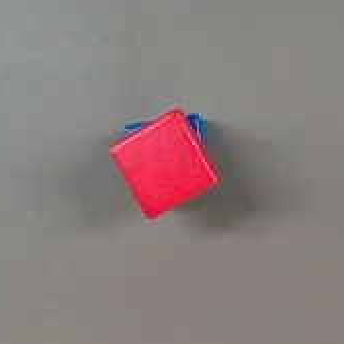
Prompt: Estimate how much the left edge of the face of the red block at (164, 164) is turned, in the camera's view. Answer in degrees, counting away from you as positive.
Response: 9

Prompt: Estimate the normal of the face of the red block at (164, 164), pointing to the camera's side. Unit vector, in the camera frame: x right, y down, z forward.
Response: x=-0.14, y=0.06, z=-0.99

